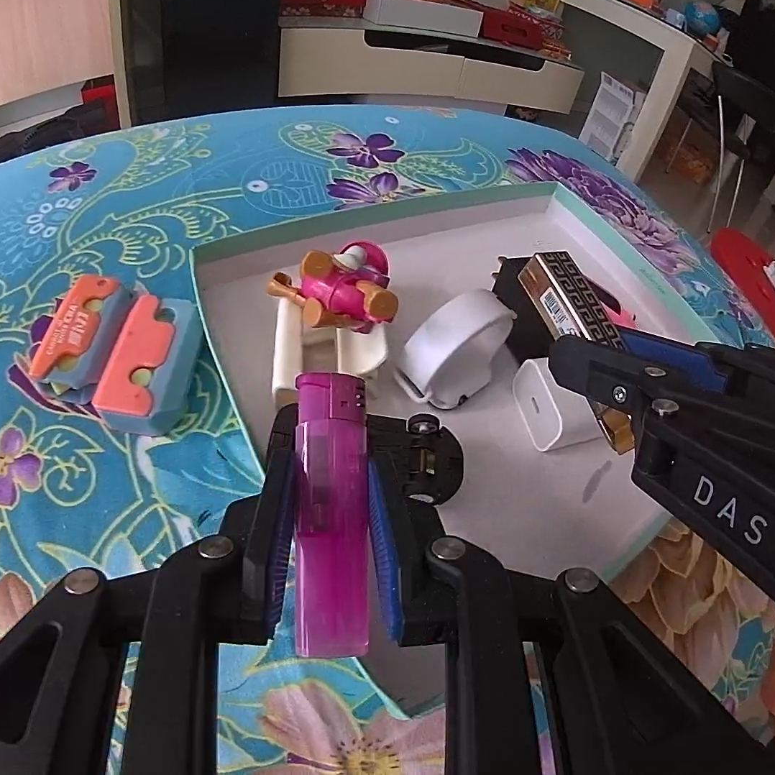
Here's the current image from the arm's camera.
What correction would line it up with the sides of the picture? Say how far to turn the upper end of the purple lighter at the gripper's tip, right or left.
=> Turn it 2 degrees left
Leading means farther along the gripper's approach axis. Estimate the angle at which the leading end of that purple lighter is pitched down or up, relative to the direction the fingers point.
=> 52 degrees up
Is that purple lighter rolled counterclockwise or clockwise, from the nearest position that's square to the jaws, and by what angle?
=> 2 degrees clockwise
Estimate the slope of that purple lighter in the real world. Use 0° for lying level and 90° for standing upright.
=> 14 degrees
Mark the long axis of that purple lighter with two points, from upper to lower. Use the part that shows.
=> (x=335, y=372) and (x=327, y=656)
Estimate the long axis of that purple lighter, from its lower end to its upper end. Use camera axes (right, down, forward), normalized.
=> x=-0.02, y=-0.95, z=0.30
